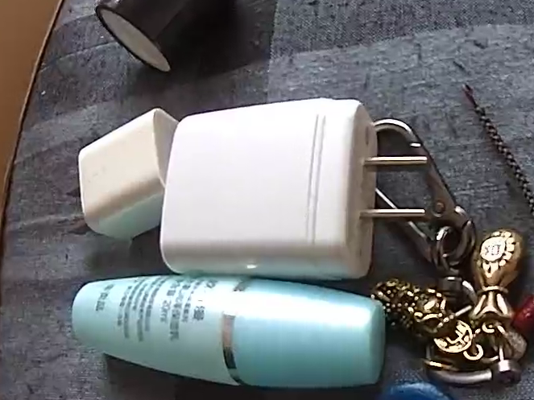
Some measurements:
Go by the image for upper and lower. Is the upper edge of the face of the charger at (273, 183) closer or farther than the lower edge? farther
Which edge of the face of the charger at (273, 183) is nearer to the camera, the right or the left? the right edge
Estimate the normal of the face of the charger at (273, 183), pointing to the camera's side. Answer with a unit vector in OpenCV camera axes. (-0.44, -0.25, -0.86)
